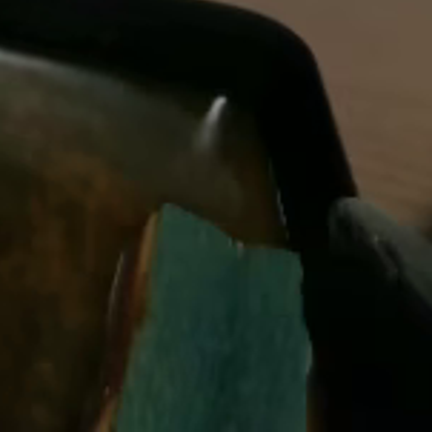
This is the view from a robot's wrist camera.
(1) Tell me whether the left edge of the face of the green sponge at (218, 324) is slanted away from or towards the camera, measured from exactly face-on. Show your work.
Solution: Normal (right, down, forward): [0.40, -0.58, -0.71]
Result: Towards the camera.
